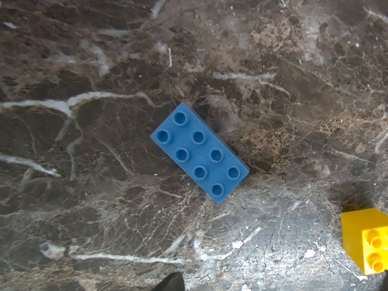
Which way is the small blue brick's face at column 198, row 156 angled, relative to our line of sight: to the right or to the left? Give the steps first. Normal (right, down, forward): (-0.29, -0.03, -0.96)
Result: Left
